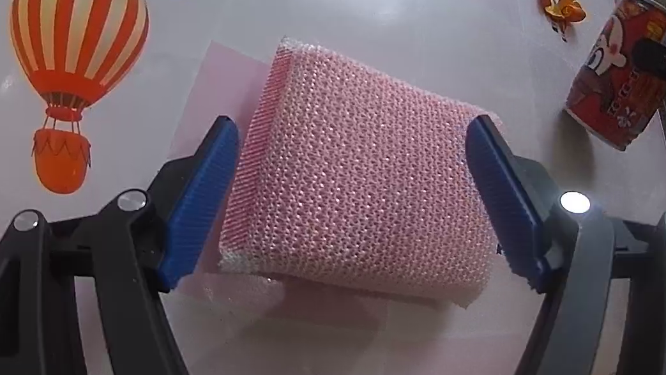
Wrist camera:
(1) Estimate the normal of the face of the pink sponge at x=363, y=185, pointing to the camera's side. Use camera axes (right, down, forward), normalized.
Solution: (0.34, -0.20, -0.92)
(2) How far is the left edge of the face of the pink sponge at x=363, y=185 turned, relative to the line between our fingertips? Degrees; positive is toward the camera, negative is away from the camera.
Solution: 21
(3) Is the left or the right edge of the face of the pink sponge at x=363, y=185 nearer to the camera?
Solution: The left edge.
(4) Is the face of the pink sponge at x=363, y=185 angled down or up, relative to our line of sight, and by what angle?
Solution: Up by 13 deg.
